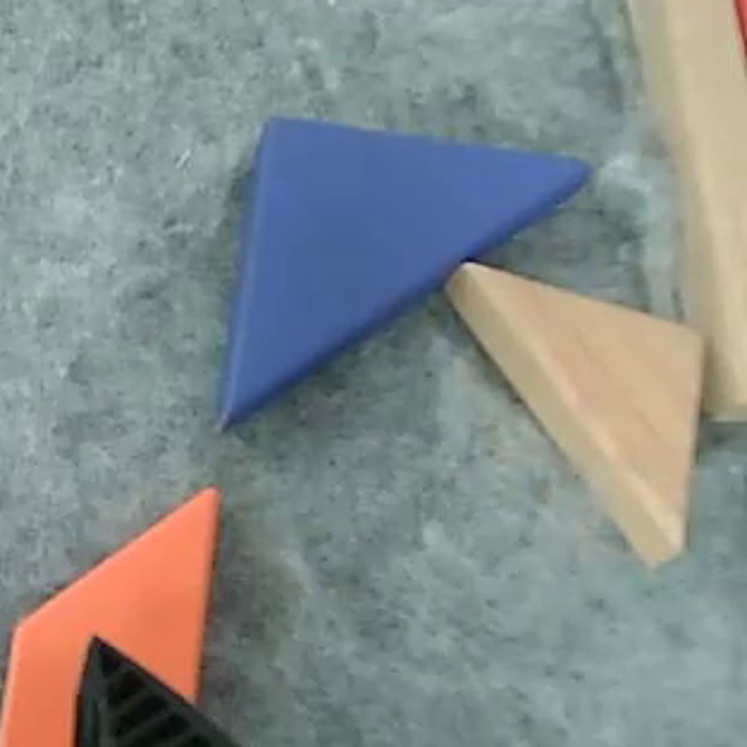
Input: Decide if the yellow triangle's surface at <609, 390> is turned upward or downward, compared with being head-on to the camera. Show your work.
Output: Normal (right, down, forward): x=0.25, y=-0.40, z=-0.88
Result: up
